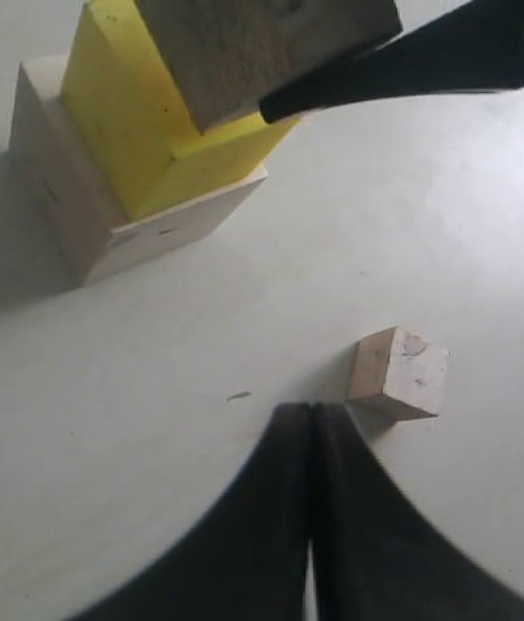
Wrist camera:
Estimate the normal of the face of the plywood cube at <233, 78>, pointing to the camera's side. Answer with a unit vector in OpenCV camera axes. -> x=-0.72, y=0.47, z=-0.51
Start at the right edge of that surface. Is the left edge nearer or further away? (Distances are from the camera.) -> Further away
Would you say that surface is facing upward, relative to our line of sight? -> No
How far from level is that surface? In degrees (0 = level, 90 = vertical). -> 87°
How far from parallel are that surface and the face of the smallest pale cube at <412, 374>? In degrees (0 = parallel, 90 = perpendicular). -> 86°
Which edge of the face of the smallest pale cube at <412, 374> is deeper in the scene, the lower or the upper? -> Upper
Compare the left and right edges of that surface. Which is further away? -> Right
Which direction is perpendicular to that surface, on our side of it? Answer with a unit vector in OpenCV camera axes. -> x=0.40, y=-0.21, z=-0.89
